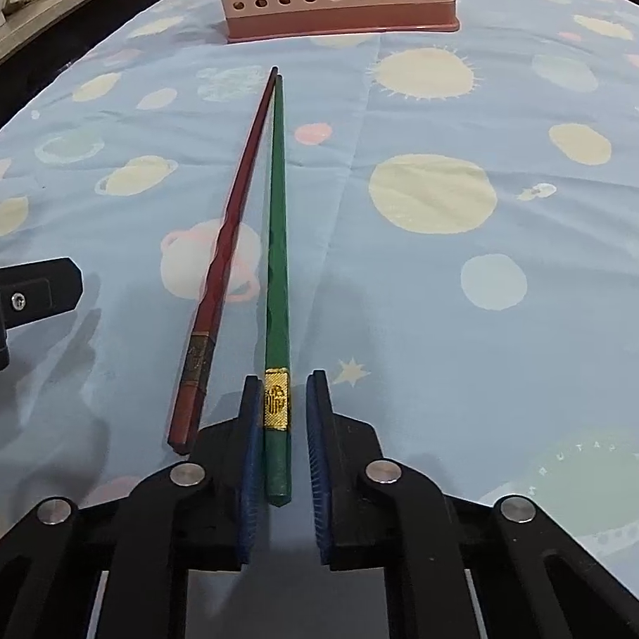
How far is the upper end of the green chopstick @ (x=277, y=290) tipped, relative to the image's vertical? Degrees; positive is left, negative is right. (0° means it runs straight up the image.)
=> 0
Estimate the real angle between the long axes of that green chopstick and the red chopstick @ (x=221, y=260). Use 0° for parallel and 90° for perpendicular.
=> 6°
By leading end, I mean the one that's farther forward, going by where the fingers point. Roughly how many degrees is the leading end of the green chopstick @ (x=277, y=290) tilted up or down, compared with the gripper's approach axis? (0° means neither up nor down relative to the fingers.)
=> Up by 36°
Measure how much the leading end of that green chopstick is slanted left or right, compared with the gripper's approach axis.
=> Left by 1°
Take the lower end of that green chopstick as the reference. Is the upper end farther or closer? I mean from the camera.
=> Farther
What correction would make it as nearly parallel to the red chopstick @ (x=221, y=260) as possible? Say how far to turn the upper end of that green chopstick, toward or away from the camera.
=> Turn it toward the camera by 2°
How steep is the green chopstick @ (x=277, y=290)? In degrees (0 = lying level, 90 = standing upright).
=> 1°
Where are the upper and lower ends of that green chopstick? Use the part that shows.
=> (x=278, y=74) and (x=278, y=507)
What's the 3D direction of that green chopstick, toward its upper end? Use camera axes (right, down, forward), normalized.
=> [-0.06, -0.83, 0.56]
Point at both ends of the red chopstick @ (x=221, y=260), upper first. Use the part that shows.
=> (x=275, y=68) and (x=178, y=455)
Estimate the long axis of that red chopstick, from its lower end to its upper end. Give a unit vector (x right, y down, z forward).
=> [0.05, -0.83, 0.55]
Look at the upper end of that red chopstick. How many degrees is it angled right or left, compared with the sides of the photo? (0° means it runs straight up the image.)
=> Right by 14°
